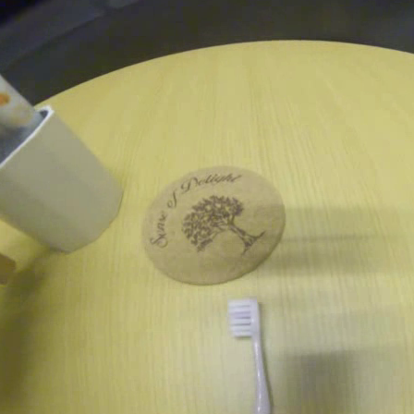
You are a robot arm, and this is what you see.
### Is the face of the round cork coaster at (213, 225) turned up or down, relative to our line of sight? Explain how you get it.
Normal (right, down, forward): [-0.21, -0.56, -0.80]
Result: up

